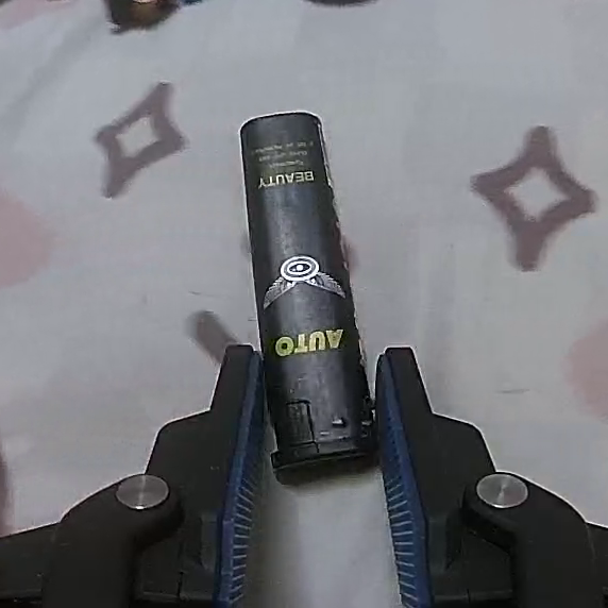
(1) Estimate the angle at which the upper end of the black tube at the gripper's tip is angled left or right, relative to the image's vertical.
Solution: 7 degrees left.
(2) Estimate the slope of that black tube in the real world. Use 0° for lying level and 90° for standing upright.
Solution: 1 degree.
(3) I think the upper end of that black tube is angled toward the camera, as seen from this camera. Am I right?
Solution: No.
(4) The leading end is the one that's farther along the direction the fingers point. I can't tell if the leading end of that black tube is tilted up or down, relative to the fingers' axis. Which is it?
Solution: Up.
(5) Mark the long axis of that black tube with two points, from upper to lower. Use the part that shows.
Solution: (279,114) and (324,466)
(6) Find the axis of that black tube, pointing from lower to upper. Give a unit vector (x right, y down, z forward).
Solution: [-0.11, -0.89, 0.43]
